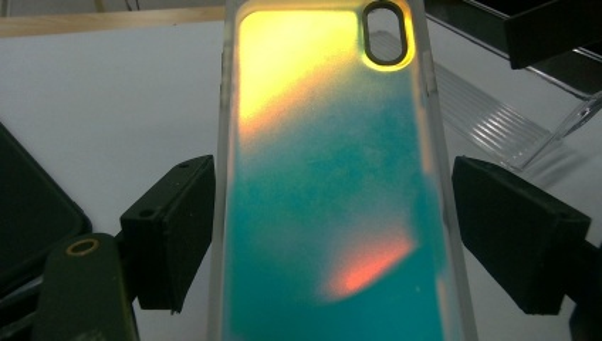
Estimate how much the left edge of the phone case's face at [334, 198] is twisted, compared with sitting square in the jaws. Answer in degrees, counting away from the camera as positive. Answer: 0
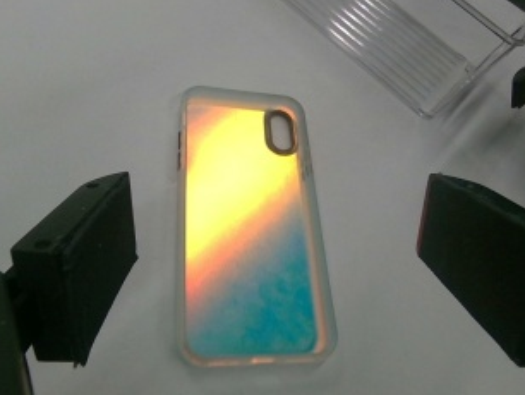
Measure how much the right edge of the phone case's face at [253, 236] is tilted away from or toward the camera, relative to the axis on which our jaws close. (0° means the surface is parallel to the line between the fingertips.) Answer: Away by 14°.
